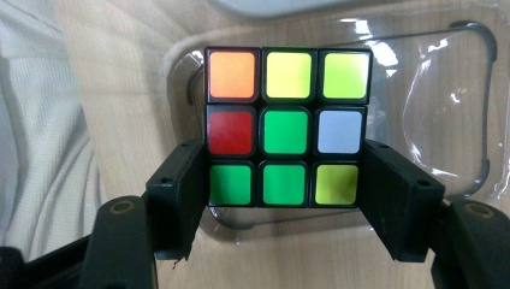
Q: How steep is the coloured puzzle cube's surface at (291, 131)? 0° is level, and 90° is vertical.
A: 2°
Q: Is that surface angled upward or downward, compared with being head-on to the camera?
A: down
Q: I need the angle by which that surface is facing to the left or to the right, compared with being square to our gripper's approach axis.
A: 0°
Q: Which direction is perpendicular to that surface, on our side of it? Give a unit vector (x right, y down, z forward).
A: (0.00, 0.20, -0.98)
